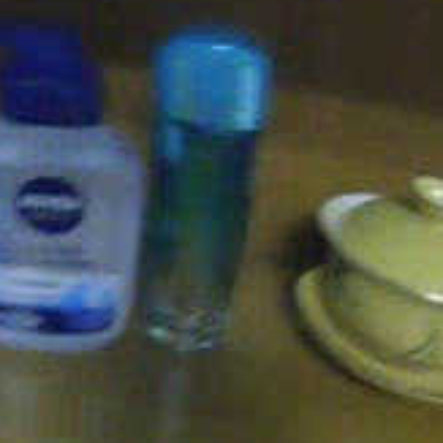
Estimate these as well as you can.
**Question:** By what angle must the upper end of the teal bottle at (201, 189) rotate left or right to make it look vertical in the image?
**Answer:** turn it left by 5°

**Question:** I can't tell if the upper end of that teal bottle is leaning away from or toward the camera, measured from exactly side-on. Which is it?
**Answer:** toward the camera

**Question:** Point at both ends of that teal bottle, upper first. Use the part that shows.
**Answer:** (208, 27) and (177, 353)

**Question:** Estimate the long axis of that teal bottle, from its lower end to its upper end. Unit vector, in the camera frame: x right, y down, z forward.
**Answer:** (0.15, -0.82, -0.56)

